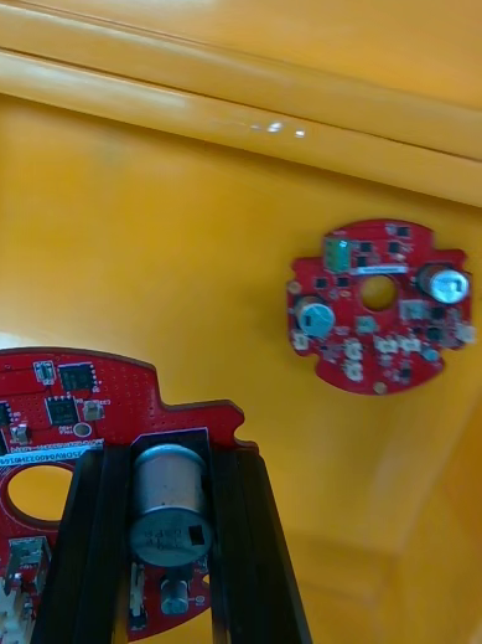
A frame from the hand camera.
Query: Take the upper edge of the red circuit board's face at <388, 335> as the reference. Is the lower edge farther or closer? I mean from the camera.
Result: Farther.
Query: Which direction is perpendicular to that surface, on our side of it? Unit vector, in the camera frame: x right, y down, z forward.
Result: x=0.06, y=0.29, z=-0.96
